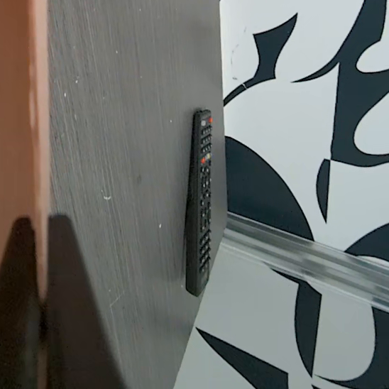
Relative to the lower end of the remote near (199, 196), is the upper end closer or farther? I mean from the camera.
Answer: closer
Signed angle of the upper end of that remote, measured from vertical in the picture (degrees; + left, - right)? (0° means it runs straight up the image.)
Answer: -2
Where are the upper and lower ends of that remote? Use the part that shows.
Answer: (202, 108) and (196, 295)
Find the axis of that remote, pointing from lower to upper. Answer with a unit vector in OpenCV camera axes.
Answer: x=0.09, y=-0.95, z=-0.29
